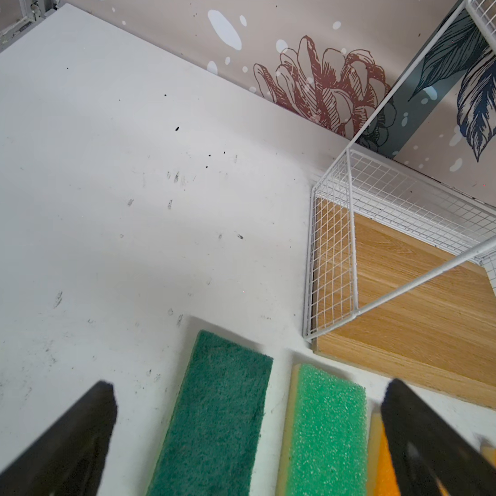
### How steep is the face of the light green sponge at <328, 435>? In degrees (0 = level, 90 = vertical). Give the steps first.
Normal (right, down, forward): [0.34, -0.44, -0.83]
Up: [0.35, -0.46, -0.81]
Result: 1°.

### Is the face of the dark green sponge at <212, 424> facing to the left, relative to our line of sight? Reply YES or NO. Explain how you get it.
Normal (right, down, forward): [0.38, -0.45, -0.81]
Result: NO

